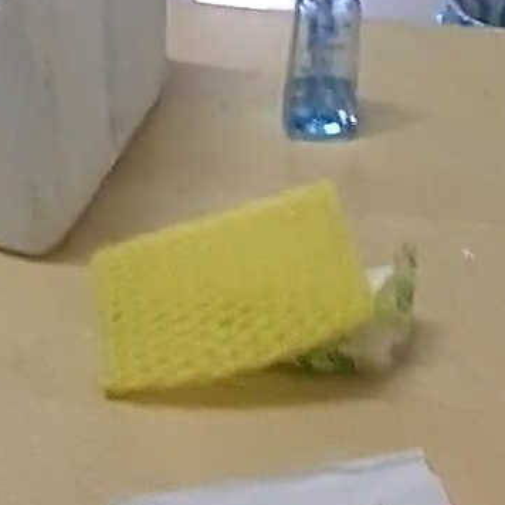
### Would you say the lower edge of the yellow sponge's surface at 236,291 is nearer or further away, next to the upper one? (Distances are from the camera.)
nearer

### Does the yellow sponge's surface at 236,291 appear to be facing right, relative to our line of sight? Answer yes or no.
no

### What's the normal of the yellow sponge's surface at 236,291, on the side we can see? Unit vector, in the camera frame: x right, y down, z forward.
(-0.35, -0.34, -0.87)

